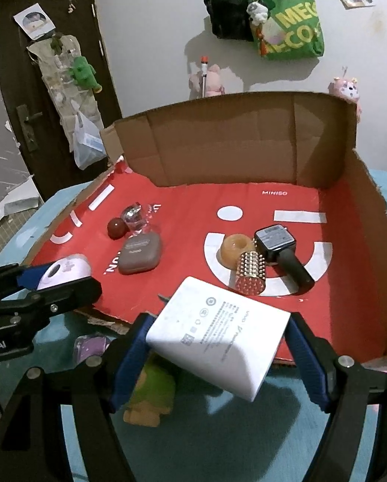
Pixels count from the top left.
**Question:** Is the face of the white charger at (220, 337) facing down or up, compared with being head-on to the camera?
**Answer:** Up

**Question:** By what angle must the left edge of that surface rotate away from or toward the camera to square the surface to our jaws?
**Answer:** Turn it 7 deg toward the camera

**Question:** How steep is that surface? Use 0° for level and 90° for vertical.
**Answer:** 4 deg

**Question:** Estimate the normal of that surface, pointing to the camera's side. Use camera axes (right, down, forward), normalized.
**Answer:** [-0.21, -0.69, -0.69]

